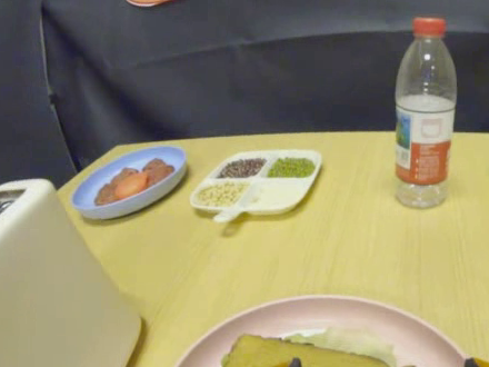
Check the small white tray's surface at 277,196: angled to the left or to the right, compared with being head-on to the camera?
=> left
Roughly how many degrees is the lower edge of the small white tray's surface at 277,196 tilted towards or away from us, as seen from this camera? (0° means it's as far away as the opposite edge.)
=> 58° towards
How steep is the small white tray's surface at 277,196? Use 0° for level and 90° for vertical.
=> 3°
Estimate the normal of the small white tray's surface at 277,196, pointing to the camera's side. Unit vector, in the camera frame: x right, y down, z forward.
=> [-0.18, -0.86, -0.47]
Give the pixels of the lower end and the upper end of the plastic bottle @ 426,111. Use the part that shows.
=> 420,207 and 429,17
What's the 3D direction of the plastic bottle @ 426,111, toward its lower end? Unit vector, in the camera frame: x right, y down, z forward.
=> [0.17, 0.91, 0.38]
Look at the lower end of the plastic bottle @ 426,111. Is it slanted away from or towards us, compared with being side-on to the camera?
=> away
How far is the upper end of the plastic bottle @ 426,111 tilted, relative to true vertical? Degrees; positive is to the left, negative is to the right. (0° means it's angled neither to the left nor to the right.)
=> -1
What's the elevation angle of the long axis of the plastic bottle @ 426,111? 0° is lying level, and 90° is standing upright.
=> 85°
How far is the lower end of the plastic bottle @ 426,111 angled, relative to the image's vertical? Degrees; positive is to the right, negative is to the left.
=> -3
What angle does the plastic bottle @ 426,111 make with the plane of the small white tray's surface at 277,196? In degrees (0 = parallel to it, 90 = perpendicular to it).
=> 84°
